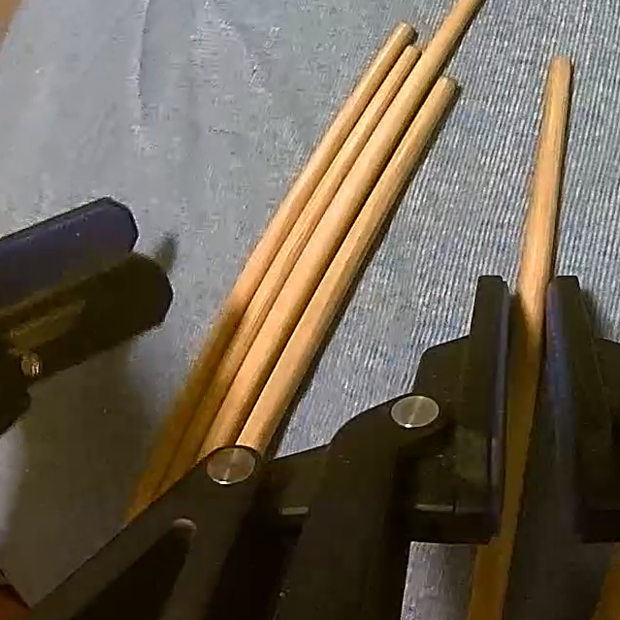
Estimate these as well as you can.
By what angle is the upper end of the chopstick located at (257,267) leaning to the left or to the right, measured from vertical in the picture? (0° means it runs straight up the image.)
29° right
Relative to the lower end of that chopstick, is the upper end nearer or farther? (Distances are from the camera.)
nearer
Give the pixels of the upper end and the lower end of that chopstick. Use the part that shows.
(407,23) and (133,518)
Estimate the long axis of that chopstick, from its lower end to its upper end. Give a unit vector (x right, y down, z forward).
(0.49, -0.84, -0.24)
